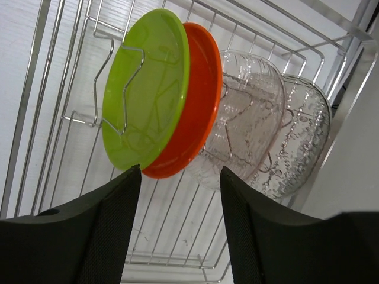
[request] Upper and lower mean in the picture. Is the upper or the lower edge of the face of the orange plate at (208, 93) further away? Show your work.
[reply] Normal (right, down, forward): x=-0.71, y=-0.15, z=-0.69
Result: The upper edge.
